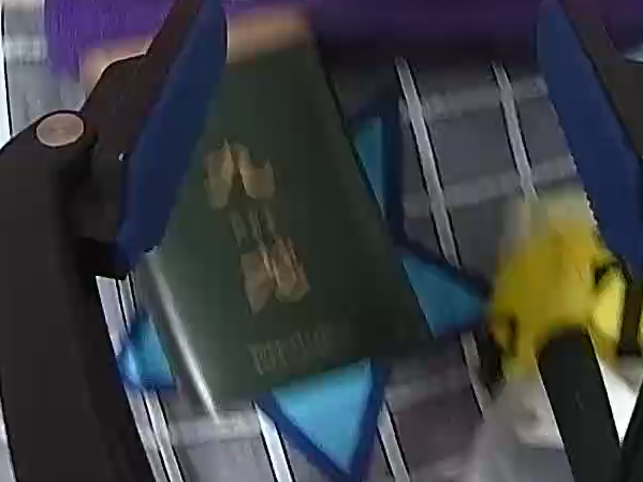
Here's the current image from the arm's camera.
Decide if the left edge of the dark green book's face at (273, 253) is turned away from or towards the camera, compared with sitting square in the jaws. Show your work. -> Normal (right, down, forward): x=0.14, y=0.02, z=-0.99
Line between the fingertips: x=1.00, y=0.03, z=-0.07
Result: Towards the camera
